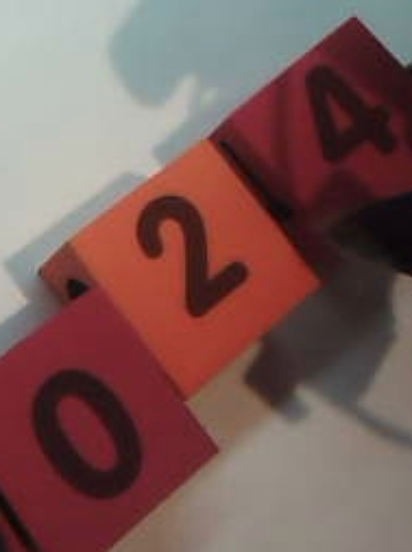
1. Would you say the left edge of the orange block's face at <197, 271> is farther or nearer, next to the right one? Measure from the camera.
nearer
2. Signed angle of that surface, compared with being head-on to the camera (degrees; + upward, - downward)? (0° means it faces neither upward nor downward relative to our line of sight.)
10
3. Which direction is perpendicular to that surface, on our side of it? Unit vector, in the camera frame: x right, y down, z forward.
[0.32, -0.16, -0.93]
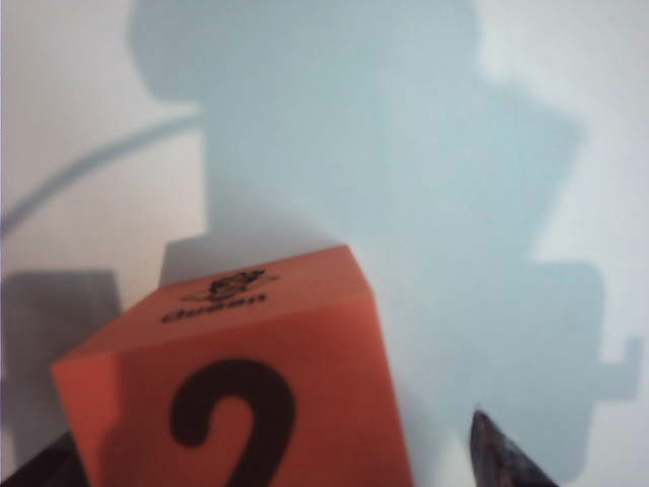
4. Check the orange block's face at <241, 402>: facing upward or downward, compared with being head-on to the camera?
down
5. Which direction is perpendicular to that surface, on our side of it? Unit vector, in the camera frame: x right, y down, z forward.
[0.02, 0.09, -1.00]
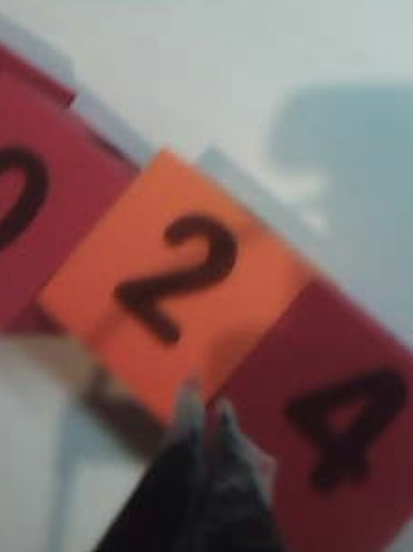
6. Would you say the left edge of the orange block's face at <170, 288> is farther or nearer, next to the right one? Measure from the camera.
farther
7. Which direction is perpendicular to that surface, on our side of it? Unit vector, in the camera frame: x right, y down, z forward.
[-0.27, -0.05, -0.96]
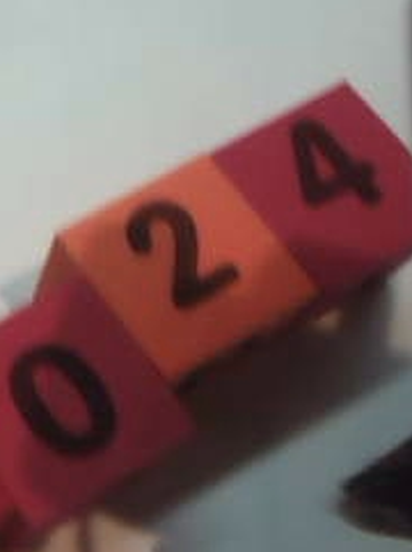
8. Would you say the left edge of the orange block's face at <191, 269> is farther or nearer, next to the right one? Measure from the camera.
nearer
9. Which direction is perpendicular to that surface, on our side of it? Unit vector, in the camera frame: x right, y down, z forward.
[0.26, -0.40, -0.88]
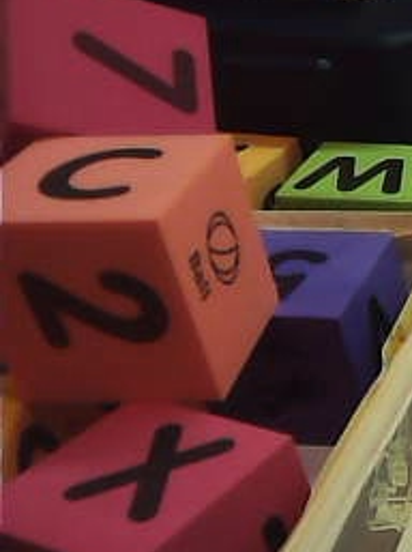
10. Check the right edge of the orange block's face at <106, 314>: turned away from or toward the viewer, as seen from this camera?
toward
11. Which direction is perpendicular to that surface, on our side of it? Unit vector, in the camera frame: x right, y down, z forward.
[-0.30, 0.47, -0.83]
